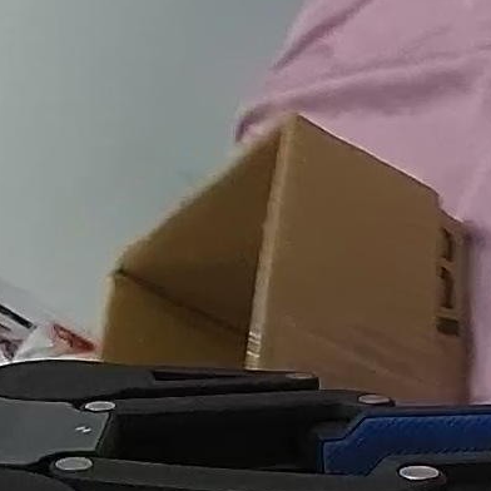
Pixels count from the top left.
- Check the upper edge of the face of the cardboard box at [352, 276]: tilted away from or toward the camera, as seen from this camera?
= Away from the camera.
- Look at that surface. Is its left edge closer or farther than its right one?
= Closer.
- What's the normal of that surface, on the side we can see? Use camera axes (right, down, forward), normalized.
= x=0.50, y=-0.41, z=-0.76
